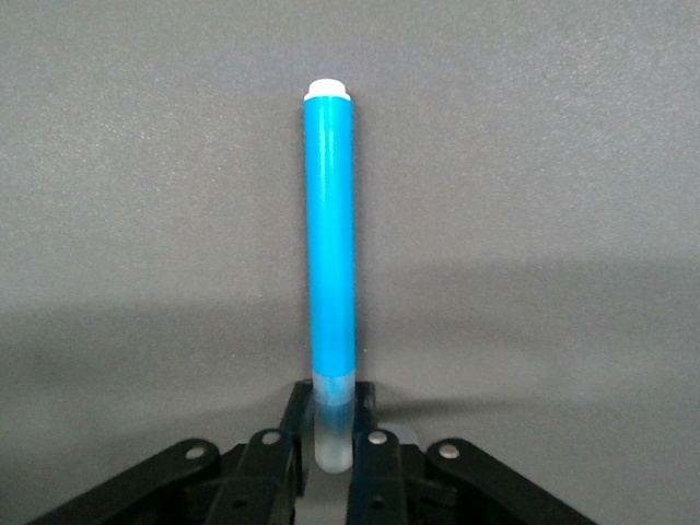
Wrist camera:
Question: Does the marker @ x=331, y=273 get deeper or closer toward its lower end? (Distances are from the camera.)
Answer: Deeper

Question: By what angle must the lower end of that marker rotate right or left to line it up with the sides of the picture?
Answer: Turn it left by 2°

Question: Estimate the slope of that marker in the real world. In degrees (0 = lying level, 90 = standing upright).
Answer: 5°

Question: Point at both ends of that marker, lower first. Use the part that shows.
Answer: x=337, y=471 and x=326, y=79

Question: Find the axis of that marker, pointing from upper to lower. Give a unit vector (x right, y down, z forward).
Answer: [0.02, 0.98, 0.20]

